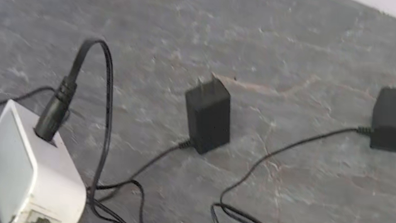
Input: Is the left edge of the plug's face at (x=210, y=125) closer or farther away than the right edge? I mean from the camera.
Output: closer
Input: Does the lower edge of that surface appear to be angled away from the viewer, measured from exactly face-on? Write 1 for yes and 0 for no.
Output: 1
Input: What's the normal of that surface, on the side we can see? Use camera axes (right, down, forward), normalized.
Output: [0.40, 0.56, -0.73]
